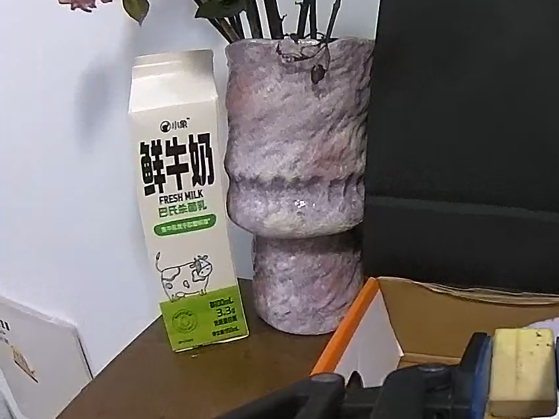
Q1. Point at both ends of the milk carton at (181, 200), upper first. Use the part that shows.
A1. (175, 52) and (208, 345)

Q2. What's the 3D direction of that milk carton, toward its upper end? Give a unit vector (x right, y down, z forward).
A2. [-0.08, -0.96, -0.26]

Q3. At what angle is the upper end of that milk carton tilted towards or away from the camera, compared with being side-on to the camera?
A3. 14 degrees towards.

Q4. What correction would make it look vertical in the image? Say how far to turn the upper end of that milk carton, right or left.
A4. Turn it 6 degrees right.

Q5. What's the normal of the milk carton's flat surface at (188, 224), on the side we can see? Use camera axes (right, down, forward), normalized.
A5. [0.20, 0.26, -0.94]

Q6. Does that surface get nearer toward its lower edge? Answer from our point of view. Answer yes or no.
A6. No.

